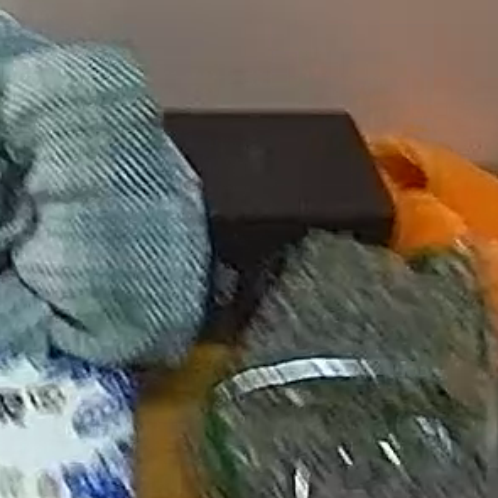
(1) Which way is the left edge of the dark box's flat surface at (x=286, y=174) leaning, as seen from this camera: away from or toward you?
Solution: Toward me
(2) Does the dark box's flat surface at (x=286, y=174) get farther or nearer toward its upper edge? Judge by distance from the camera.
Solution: Farther
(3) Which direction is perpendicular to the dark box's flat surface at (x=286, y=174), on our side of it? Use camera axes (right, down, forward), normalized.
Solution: x=0.18, y=-0.76, z=-0.63
